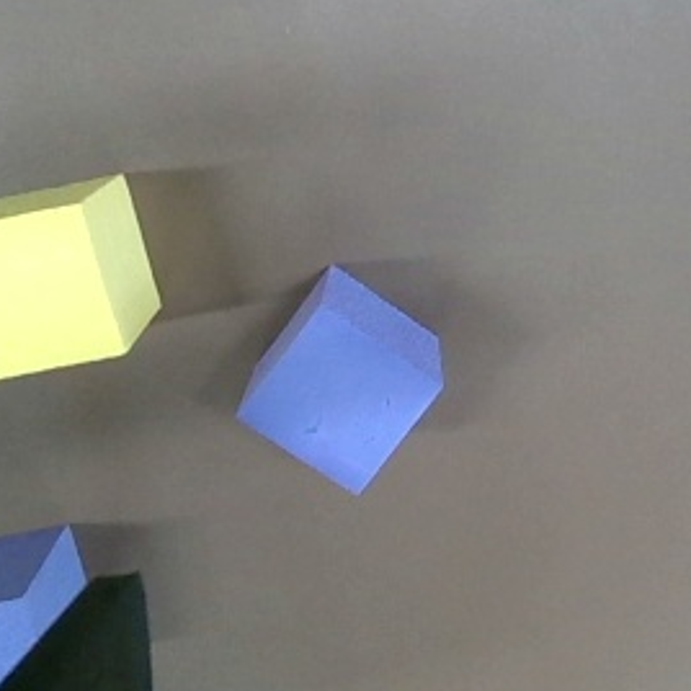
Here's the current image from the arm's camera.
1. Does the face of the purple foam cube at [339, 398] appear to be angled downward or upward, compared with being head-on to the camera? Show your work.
Normal (right, down, forward): [-0.08, 0.33, -0.94]
Result: Down
